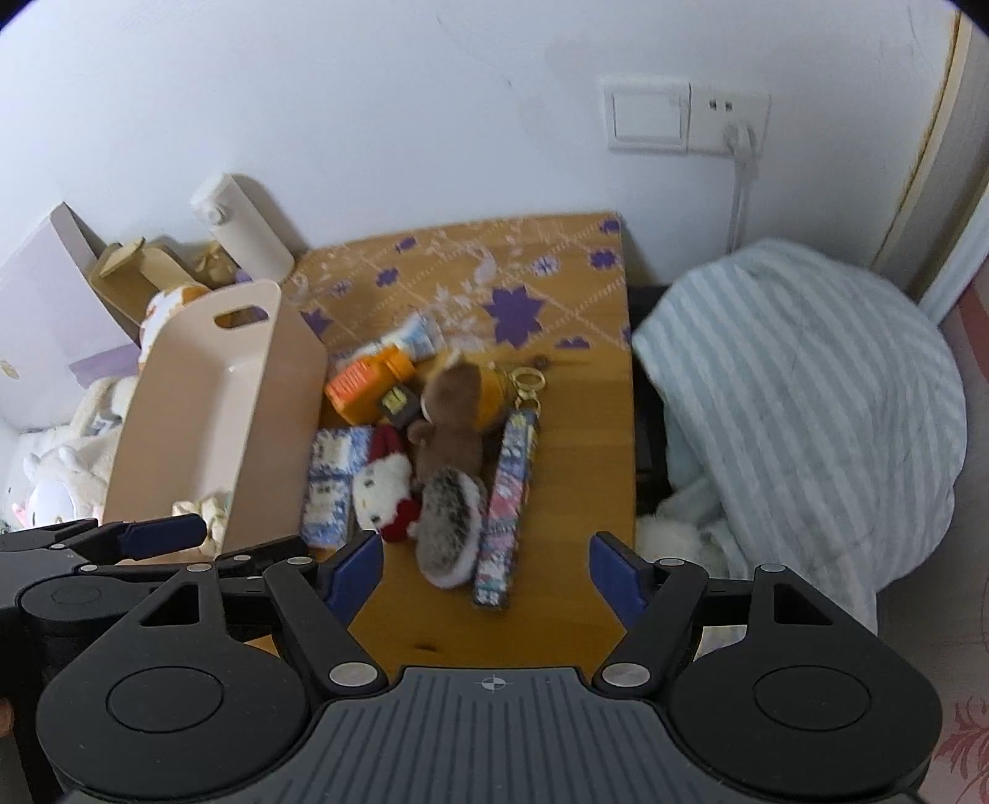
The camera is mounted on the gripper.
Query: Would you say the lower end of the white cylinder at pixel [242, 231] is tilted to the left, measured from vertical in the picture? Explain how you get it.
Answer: Ends: lower [281, 280]; upper [203, 183]
Result: No
